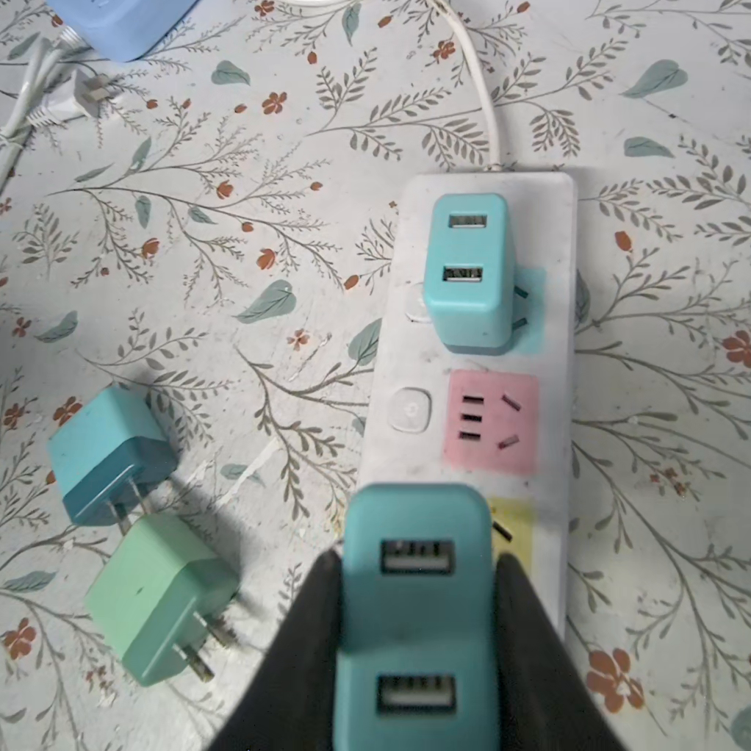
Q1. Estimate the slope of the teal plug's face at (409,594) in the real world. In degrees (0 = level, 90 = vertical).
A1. 10°.

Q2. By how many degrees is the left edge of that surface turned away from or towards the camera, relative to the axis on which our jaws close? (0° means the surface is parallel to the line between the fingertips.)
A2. Away by 3°.

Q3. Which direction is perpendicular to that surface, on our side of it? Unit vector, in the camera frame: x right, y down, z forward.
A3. (-0.13, -0.20, -0.97)

